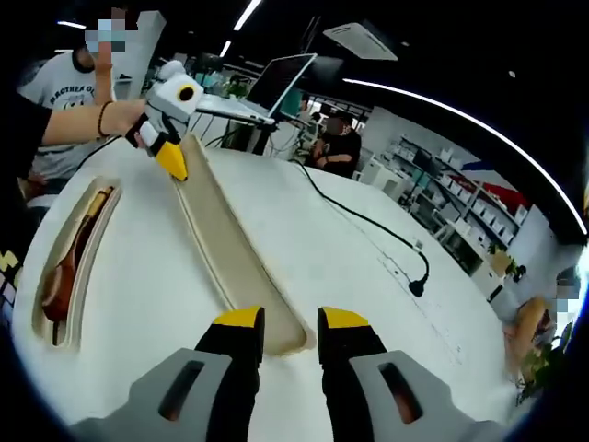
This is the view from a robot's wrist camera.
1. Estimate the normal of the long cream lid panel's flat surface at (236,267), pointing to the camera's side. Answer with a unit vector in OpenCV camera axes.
(-0.28, -0.18, -0.94)
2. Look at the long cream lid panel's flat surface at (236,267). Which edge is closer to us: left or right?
right
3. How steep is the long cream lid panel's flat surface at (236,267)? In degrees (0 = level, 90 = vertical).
61 degrees
